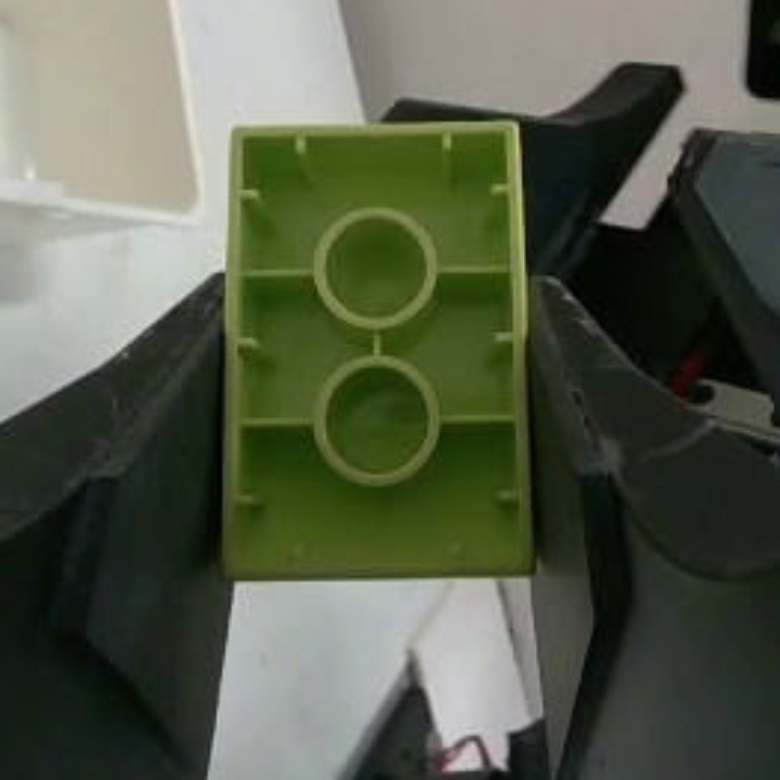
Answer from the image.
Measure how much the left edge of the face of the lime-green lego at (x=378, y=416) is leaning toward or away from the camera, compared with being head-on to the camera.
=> away by 4°
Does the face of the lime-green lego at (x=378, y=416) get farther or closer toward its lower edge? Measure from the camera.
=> closer
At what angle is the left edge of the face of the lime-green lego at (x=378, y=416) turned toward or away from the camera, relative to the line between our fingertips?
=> away by 1°
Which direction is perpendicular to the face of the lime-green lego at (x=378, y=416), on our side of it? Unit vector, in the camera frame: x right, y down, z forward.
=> x=-0.07, y=-0.22, z=-0.97
